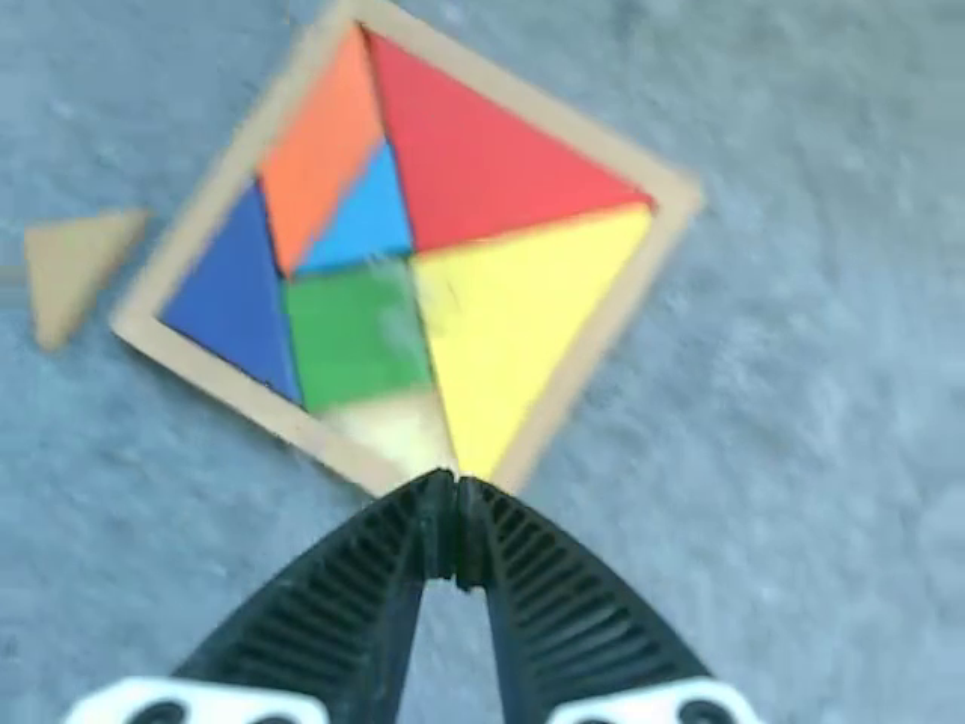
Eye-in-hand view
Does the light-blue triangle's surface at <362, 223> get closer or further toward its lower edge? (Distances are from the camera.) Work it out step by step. Normal (right, down, forward): [-0.04, -0.07, -1.00]
Result: Closer
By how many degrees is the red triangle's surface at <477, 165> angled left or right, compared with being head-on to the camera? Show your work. Normal (right, down, forward): [-0.02, -0.08, -1.00]
Result: Left by 2 degrees
